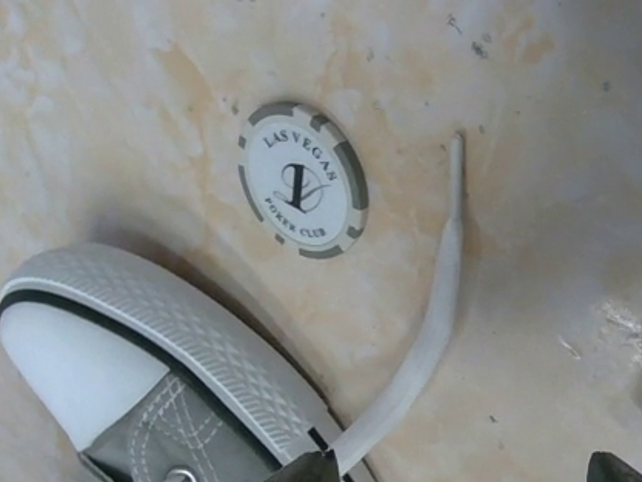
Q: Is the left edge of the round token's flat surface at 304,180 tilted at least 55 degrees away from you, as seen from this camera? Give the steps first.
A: Normal (right, down, forward): x=-0.63, y=0.37, z=-0.68
Result: No.
